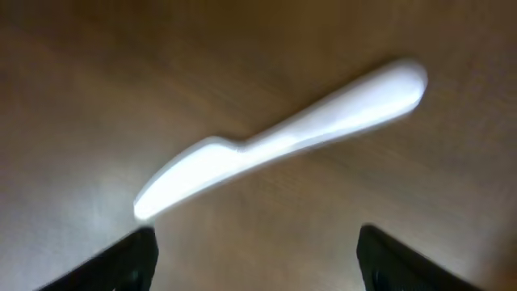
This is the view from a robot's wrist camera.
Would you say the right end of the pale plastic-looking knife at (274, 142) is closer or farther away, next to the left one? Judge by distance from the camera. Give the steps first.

Ends: right (429, 79); left (128, 200)
Axis, left to right (right, down, forward): x=0.90, y=-0.36, z=-0.25
Result: Closer

